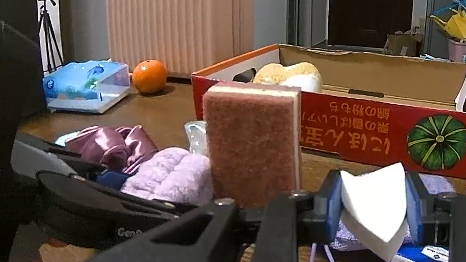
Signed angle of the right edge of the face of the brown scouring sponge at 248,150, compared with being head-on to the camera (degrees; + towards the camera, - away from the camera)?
22
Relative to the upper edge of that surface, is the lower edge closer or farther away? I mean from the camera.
farther away
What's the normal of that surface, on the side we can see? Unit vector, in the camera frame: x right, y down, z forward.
[-0.38, 0.37, -0.85]
